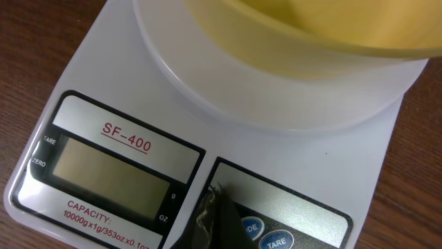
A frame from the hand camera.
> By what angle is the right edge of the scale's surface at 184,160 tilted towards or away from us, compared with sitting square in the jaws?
away from us by 2°
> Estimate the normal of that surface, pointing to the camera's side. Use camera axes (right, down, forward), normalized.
x=0.03, y=-0.07, z=-1.00
